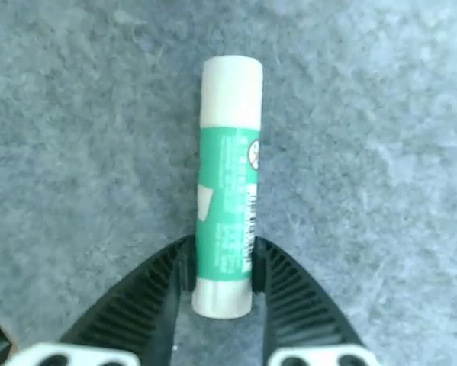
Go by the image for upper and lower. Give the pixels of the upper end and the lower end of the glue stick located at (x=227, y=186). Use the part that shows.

(x=236, y=55) and (x=217, y=318)

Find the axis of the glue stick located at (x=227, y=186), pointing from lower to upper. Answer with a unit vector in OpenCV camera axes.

[0.07, -1.00, -0.07]

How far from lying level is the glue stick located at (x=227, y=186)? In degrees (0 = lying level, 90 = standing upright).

4°.

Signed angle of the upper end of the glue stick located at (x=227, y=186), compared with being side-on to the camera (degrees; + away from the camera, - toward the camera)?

-5

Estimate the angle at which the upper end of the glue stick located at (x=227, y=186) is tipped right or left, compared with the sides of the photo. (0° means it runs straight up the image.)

4° right.

